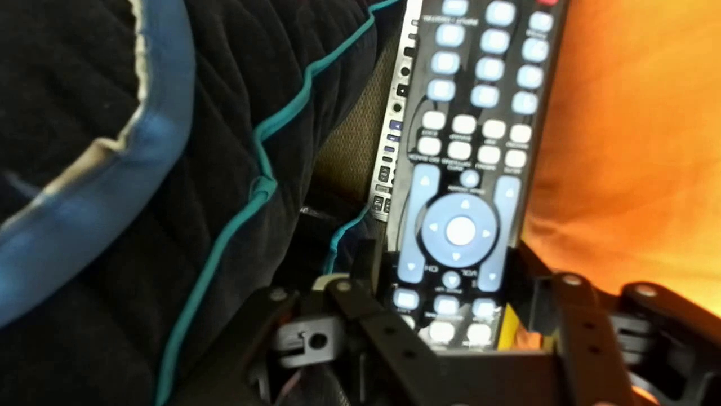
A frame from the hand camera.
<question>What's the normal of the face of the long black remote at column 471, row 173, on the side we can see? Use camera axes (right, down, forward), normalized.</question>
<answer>(-0.05, 0.12, -0.99)</answer>
